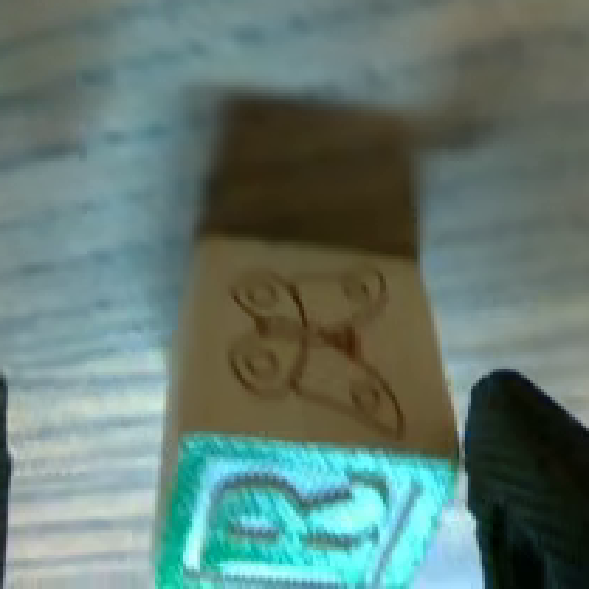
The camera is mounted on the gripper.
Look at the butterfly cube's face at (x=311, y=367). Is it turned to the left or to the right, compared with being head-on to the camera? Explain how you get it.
Normal (right, down, forward): (0.16, -0.69, -0.71)
Result: To the right
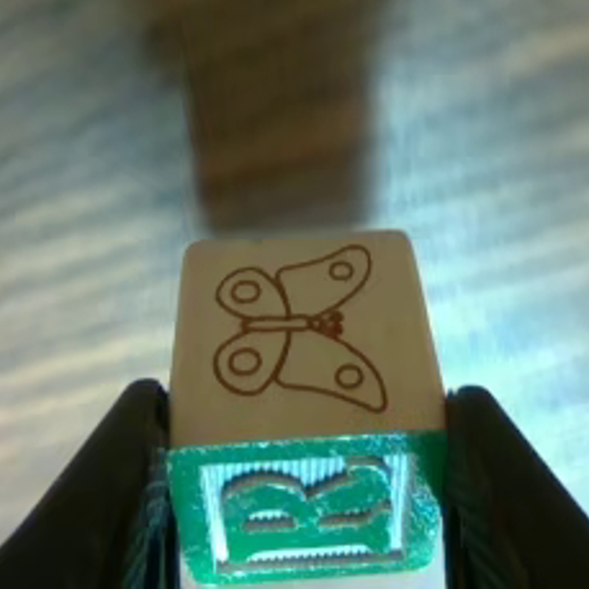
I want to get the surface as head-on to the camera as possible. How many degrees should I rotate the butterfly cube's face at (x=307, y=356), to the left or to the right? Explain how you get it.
Normal (right, down, forward): (-0.05, -0.68, -0.73)
Result: Turn it to the right by 3 degrees
